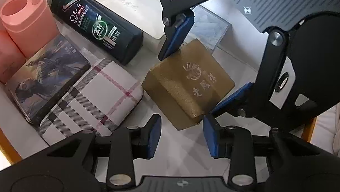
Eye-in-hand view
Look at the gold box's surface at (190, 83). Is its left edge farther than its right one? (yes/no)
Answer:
no
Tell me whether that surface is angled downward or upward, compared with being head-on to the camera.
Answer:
up
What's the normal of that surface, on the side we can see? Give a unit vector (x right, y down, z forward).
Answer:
(0.27, -0.19, -0.94)
